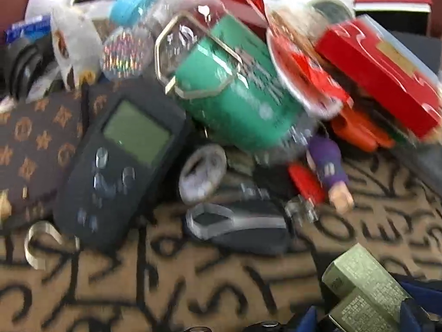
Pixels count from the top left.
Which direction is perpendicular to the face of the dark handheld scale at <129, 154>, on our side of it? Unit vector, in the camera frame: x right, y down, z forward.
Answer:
(0.17, 0.06, -0.98)
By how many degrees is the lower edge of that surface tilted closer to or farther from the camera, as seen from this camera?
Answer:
1 deg farther
